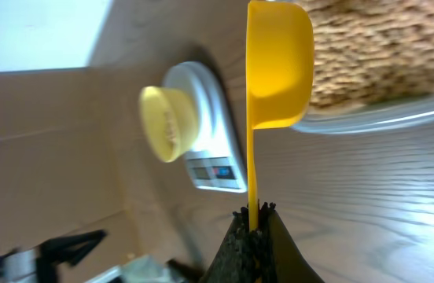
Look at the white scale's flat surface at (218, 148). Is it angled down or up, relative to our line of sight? Down
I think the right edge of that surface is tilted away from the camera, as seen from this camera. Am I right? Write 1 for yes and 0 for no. 0
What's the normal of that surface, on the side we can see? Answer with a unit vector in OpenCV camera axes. x=-0.76, y=0.36, z=-0.54
